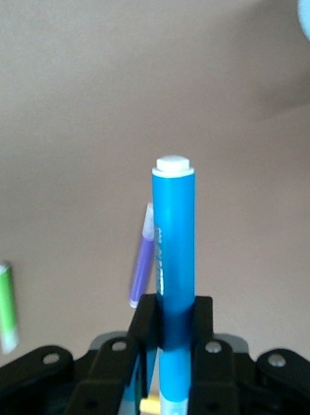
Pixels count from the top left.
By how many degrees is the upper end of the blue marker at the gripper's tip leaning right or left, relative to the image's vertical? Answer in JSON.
{"direction": "left", "degrees": 1}
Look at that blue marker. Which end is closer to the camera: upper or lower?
Upper.
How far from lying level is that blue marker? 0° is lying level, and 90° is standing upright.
14°.
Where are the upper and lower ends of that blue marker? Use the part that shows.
x=172, y=156 and x=177, y=414
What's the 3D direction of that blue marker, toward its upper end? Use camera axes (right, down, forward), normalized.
x=-0.03, y=-0.96, z=-0.28
